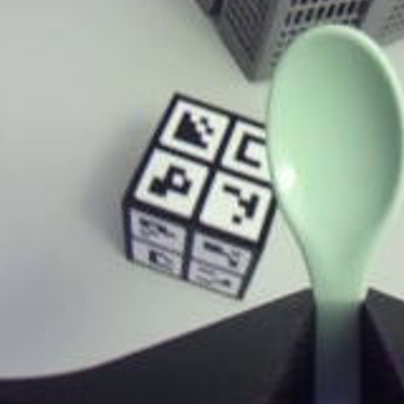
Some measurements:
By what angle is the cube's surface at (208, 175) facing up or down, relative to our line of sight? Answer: up by 30 degrees
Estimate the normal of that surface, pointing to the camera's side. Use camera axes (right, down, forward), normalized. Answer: [0.09, -0.47, -0.88]
